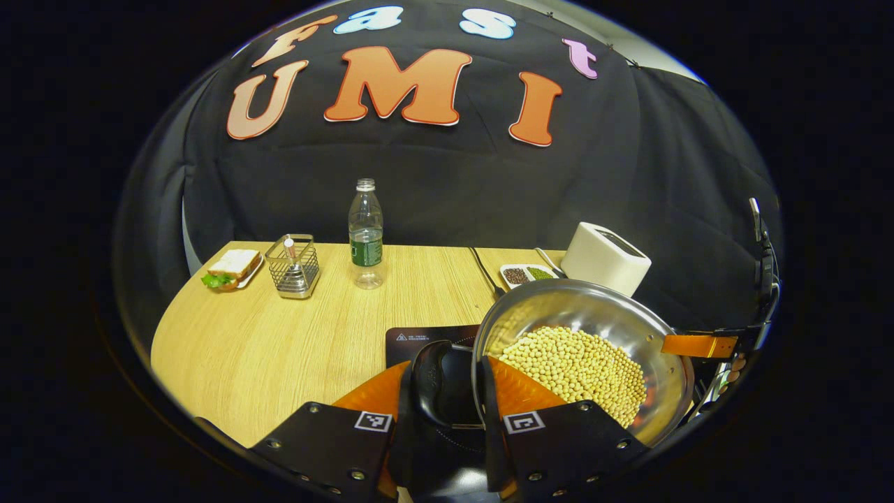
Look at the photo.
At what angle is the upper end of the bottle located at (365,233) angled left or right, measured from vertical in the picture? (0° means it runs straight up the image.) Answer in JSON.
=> {"direction": "left", "degrees": 3}
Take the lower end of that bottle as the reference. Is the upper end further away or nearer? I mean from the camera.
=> nearer
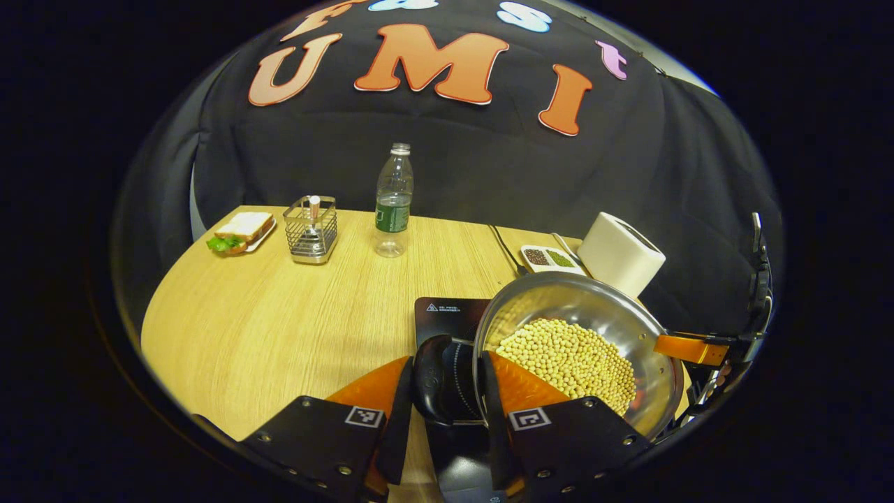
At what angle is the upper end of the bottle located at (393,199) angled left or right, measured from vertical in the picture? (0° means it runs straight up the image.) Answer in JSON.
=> {"direction": "right", "degrees": 5}
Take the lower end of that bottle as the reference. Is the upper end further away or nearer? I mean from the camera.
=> nearer
